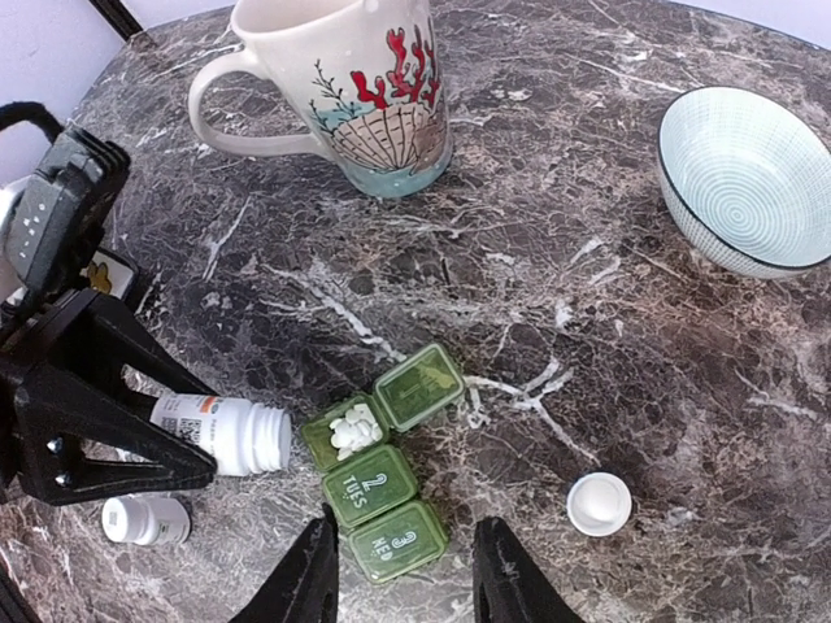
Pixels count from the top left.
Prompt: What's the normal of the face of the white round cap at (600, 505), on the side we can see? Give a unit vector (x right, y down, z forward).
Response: x=-0.32, y=-0.34, z=-0.89

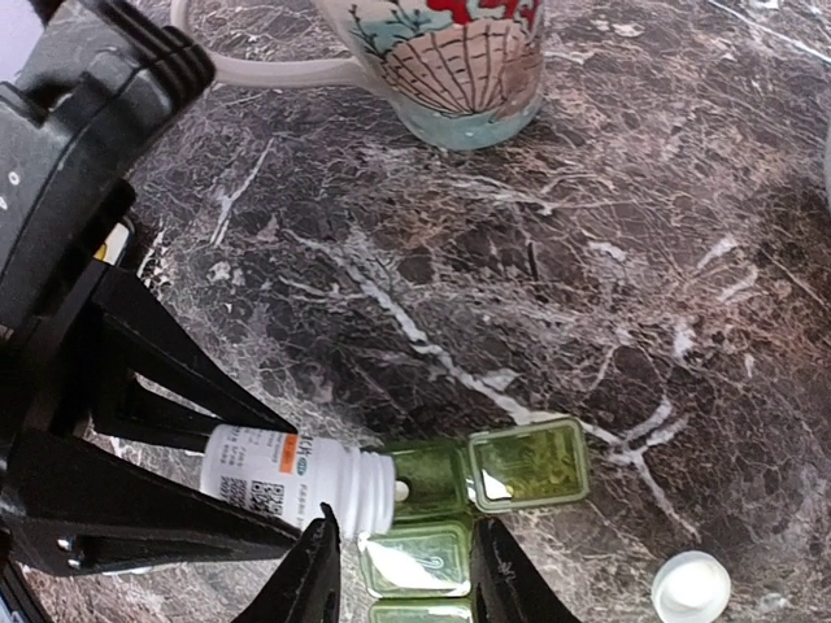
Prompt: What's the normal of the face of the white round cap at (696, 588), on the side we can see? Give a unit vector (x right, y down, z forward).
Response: x=-0.37, y=-0.20, z=-0.91

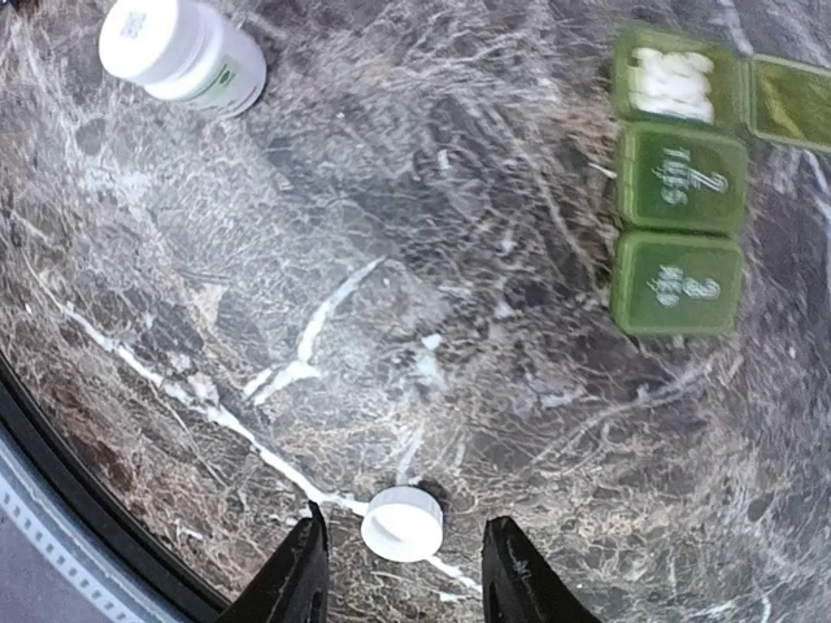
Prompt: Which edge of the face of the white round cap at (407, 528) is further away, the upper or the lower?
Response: lower

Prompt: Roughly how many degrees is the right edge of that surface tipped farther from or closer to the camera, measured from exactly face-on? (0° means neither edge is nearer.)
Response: 5 degrees closer

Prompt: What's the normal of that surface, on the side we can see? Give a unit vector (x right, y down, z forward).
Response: x=-0.04, y=0.23, z=-0.97

